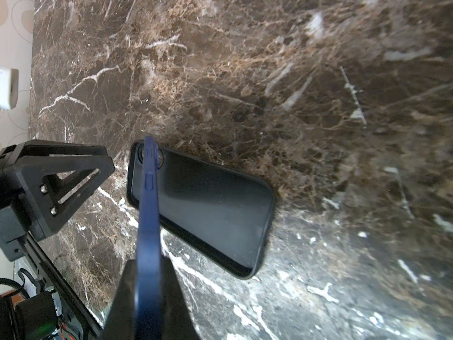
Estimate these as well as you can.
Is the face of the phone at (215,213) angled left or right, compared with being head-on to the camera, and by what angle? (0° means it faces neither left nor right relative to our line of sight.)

left by 28 deg

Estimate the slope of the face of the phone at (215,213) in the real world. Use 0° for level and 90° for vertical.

0 deg

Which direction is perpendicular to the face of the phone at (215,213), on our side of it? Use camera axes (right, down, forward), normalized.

x=-0.42, y=0.06, z=-0.91

